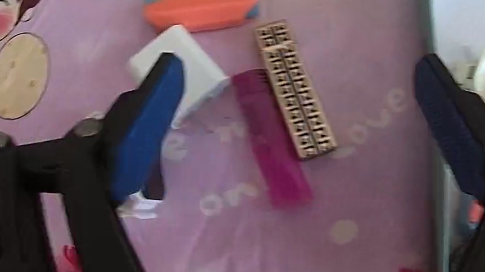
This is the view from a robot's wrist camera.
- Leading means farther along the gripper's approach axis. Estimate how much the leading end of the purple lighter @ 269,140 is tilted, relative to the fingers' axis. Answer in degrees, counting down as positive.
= -42
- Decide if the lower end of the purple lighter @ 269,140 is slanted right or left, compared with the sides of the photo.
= right
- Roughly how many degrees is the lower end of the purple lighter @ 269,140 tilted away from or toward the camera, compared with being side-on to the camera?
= toward by 5°
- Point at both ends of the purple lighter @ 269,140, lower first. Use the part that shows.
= 294,208 and 247,71
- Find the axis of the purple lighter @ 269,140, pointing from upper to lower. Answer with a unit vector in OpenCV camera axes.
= (0.28, 0.95, -0.12)
